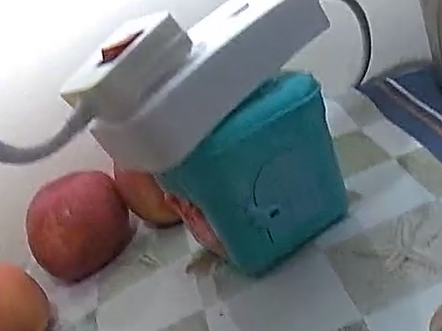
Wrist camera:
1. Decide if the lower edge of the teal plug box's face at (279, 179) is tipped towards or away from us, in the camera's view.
Away
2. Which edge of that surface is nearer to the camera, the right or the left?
Left
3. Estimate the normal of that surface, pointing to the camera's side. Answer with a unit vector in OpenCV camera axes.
x=0.48, y=0.23, z=-0.85
